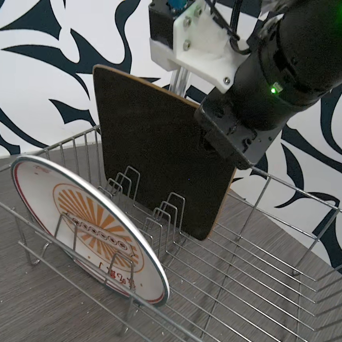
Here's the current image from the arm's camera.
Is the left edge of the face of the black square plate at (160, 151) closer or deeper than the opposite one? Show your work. Normal (right, down, forward): [-0.53, 0.53, -0.66]
Result: Deeper.
